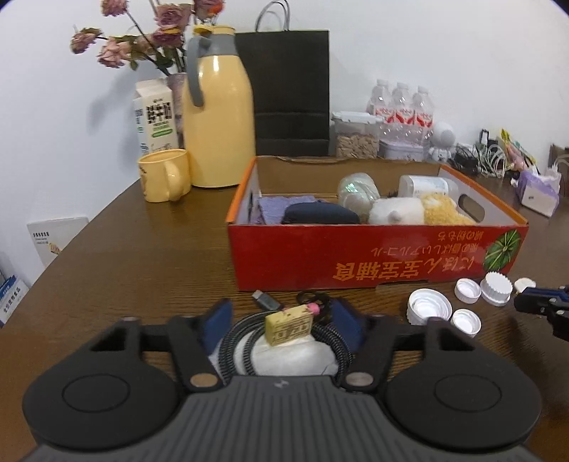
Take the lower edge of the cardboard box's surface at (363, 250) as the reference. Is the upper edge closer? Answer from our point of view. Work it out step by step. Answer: Normal (right, down, forward): (0.01, 0.54, -0.84)
Result: Yes.
